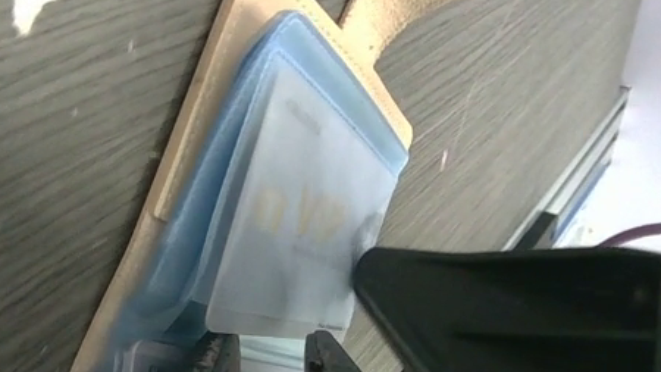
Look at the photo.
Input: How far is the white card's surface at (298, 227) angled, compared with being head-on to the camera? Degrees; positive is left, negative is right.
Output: -56
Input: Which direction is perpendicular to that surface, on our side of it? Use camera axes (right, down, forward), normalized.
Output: (0.84, 0.20, -0.51)
